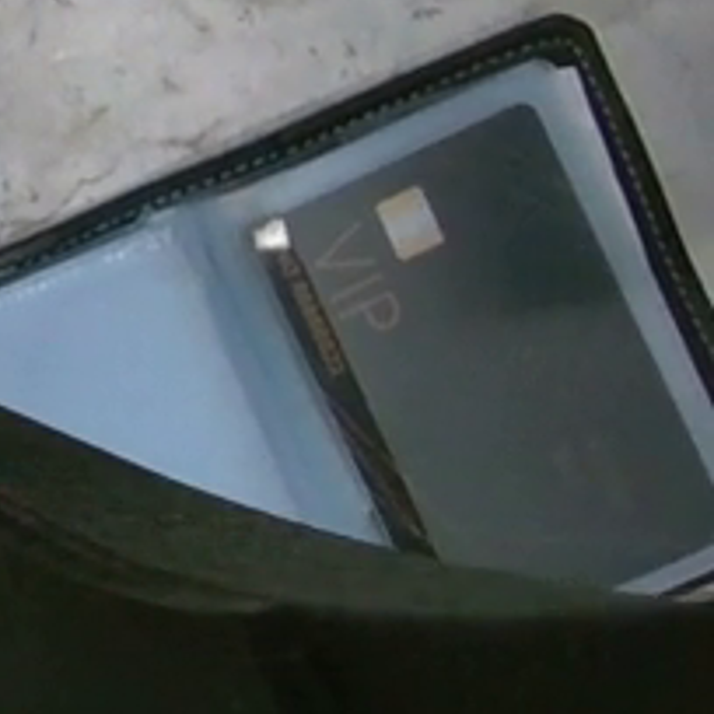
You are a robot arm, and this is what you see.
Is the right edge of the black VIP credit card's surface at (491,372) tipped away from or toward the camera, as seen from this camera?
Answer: Away from the camera.
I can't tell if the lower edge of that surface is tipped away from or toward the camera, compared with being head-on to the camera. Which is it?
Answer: Away from the camera.
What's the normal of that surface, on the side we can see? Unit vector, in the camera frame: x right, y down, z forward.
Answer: [0.57, 0.17, -0.80]
